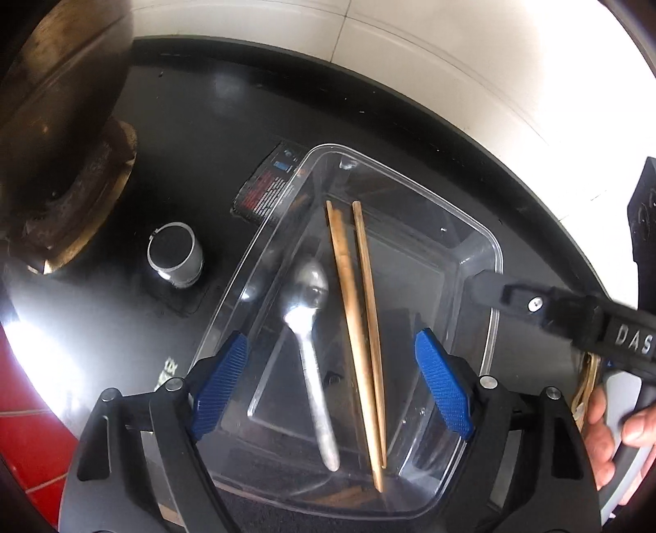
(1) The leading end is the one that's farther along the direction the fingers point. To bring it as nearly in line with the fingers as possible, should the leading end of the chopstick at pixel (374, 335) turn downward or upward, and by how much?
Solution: Turn it 61° downward.
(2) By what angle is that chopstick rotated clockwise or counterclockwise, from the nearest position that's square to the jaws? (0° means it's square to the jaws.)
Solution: 7° counterclockwise.
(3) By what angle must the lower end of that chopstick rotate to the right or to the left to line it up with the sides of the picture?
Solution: Turn it 6° to the left.
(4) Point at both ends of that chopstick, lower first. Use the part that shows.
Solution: (384, 468) and (355, 201)
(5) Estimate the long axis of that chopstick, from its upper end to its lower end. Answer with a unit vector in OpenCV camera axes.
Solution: [0.10, 0.97, -0.24]
